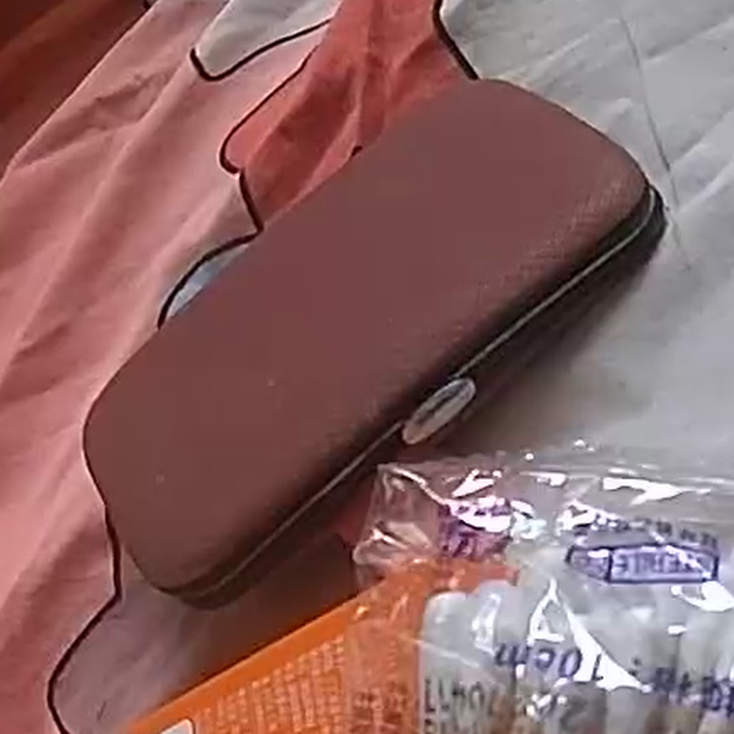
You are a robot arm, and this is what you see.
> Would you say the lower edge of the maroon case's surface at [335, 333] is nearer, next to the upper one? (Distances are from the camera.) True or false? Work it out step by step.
Normal (right, down, forward): x=-0.48, y=-0.52, z=-0.70
Result: True.
